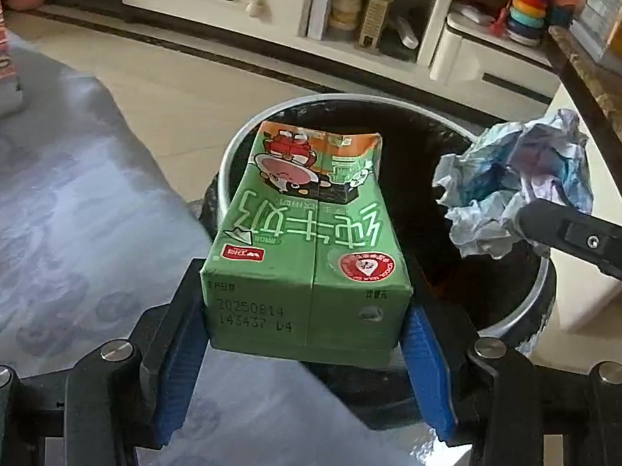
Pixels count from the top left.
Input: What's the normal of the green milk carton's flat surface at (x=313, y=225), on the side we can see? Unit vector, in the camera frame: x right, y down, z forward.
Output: [0.10, -0.79, -0.61]
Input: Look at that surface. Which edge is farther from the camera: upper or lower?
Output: the upper edge
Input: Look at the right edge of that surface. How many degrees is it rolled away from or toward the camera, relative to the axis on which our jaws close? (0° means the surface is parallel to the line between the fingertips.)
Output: away from the camera by 5 degrees
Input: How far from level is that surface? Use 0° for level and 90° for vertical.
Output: 13 degrees
